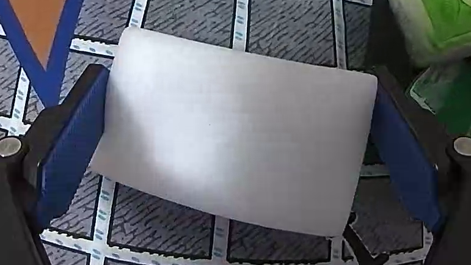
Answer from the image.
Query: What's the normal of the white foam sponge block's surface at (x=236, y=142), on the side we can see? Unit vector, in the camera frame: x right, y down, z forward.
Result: x=-0.08, y=0.14, z=-0.99
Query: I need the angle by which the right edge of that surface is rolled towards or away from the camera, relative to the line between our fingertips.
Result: towards the camera by 5°
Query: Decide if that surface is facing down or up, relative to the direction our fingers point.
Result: up
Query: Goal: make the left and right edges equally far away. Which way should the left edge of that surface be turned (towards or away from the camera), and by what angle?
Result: turn it towards the camera by 5°
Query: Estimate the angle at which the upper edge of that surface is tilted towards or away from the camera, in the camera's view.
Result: towards the camera by 10°
